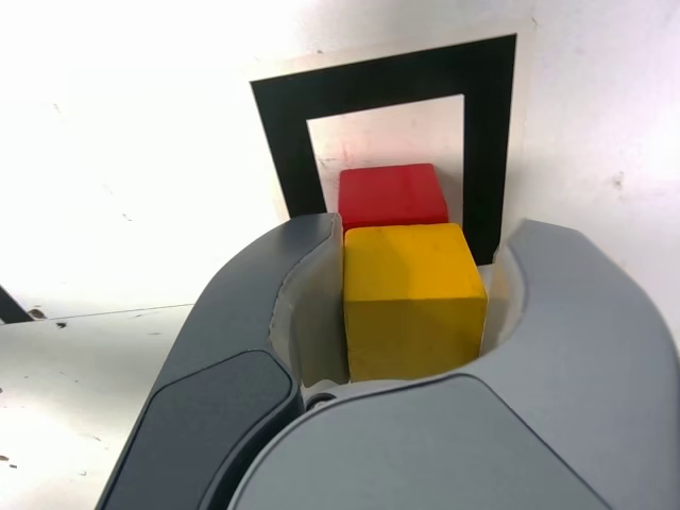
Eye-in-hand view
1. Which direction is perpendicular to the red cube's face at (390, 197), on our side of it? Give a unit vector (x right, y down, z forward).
[-0.11, -0.76, -0.64]
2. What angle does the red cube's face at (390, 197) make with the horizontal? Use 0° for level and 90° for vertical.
89 deg.
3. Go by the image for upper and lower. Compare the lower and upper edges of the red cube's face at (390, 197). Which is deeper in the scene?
Upper.
